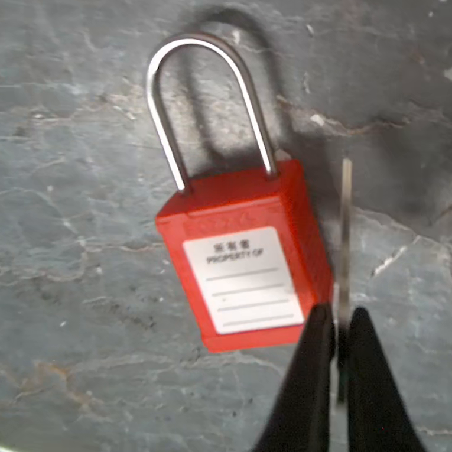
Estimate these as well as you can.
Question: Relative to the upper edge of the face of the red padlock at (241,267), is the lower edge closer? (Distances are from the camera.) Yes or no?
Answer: no

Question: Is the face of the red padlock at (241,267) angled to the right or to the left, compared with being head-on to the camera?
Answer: left

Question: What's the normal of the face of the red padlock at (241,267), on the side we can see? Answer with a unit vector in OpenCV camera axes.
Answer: (-0.33, 0.55, -0.77)

